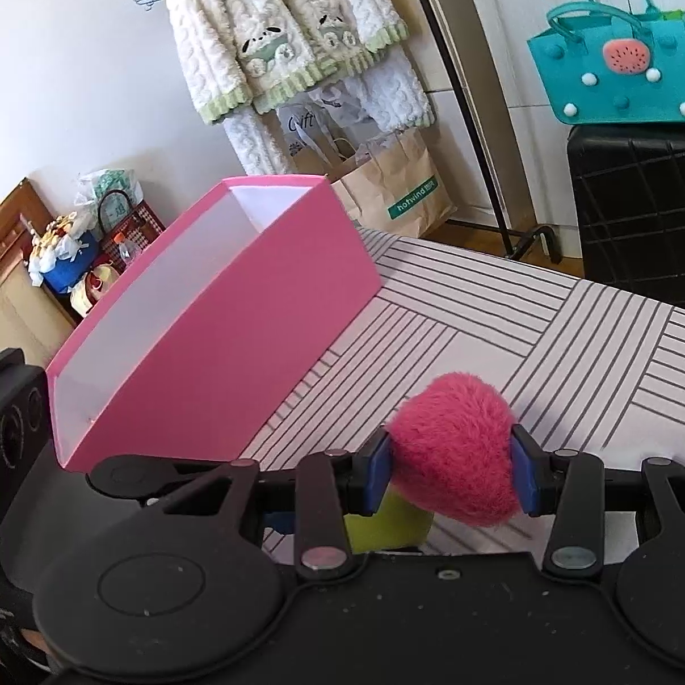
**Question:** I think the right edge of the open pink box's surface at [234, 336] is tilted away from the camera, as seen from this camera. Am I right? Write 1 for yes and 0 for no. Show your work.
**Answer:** Normal (right, down, forward): [0.62, 0.29, -0.73]
Result: 1

